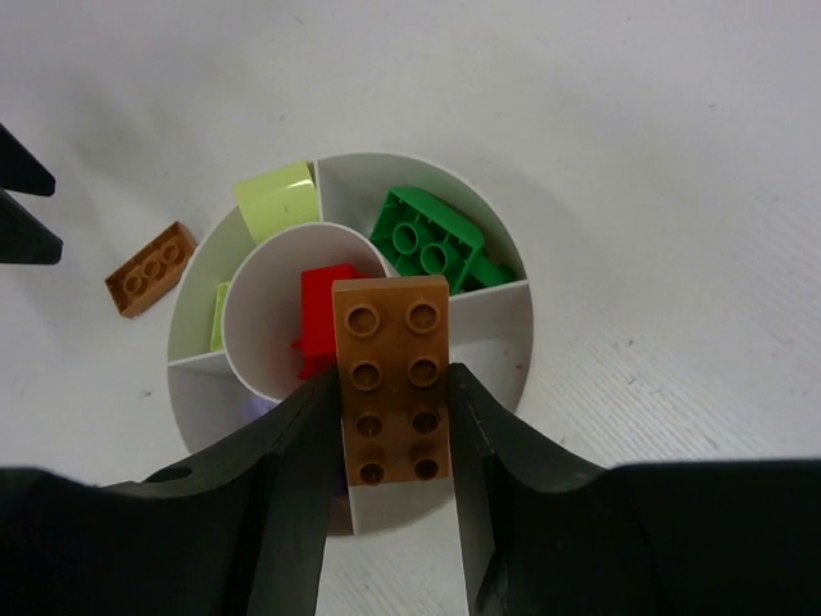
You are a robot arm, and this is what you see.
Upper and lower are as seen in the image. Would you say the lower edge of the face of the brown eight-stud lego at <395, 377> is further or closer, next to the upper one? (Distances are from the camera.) further
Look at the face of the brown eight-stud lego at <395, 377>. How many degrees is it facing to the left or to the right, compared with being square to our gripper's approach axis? 5 deg to the right
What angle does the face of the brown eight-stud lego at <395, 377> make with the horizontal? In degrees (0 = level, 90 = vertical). 35 deg
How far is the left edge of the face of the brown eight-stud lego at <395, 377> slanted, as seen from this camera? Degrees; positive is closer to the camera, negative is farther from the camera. 2
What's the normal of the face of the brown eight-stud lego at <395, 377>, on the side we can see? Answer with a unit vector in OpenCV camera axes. x=0.07, y=0.23, z=-0.97
